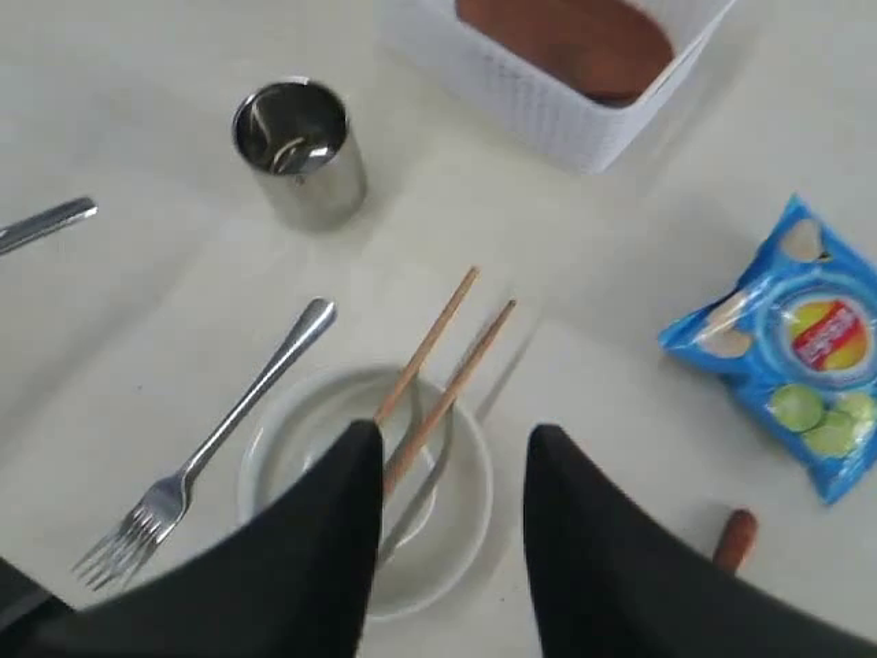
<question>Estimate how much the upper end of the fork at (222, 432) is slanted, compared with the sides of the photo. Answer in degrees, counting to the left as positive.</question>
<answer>-39</answer>
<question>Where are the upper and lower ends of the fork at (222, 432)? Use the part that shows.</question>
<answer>(330, 300) and (94, 590)</answer>
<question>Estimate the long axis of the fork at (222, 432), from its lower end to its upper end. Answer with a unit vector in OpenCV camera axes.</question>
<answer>x=0.59, y=-0.78, z=0.20</answer>
